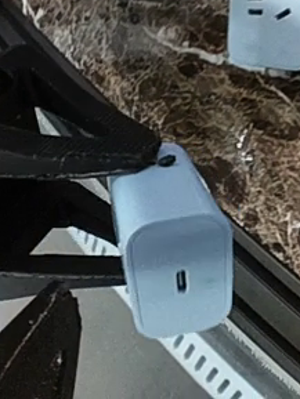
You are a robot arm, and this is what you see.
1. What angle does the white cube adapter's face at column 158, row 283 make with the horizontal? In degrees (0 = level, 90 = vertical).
55 degrees
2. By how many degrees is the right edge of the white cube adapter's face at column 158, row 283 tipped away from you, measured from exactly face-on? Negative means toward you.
9
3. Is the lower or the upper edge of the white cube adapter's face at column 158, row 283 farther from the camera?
lower
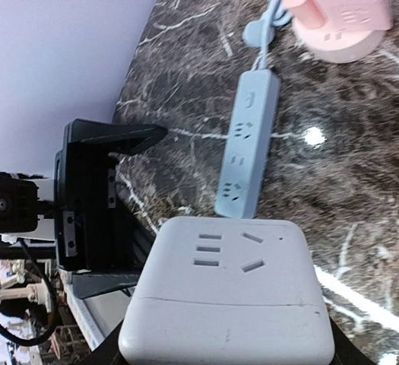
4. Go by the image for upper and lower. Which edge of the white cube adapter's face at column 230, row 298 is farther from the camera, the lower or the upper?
upper
